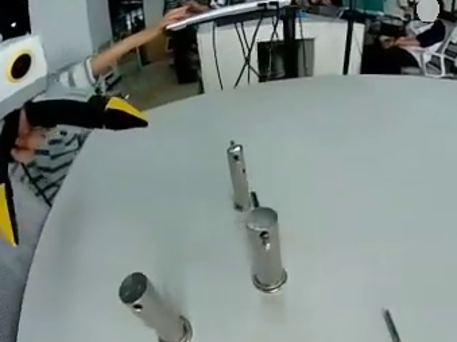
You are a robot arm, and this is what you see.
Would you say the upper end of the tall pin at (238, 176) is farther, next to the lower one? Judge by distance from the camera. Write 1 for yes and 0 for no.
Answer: 0
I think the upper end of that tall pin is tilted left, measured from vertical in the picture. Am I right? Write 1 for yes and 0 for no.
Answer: 1
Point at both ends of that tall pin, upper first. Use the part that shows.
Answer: (233, 141) and (244, 210)
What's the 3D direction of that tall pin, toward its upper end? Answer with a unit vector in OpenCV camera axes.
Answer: (-0.16, -0.81, -0.56)
